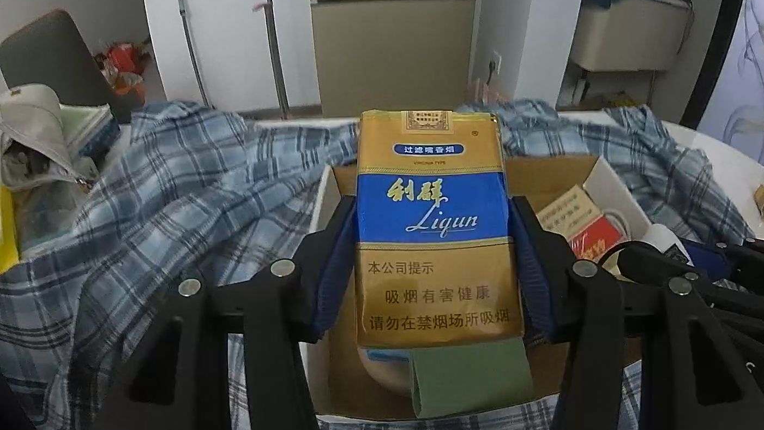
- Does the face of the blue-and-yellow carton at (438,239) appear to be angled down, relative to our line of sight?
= no
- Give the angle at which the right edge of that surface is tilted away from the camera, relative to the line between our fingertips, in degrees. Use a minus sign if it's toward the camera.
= 3
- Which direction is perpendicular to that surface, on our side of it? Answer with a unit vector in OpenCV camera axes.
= (-0.08, -0.26, -0.96)
